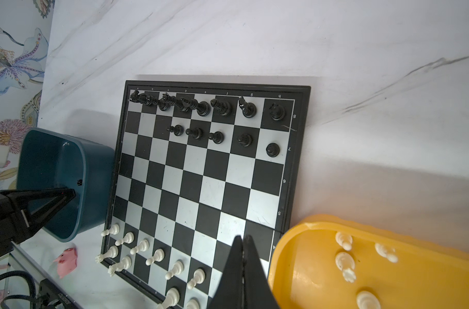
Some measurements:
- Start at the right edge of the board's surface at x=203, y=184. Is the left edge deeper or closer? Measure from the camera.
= Deeper
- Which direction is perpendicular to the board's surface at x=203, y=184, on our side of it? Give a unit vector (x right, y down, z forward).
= (-0.42, -0.01, -0.91)
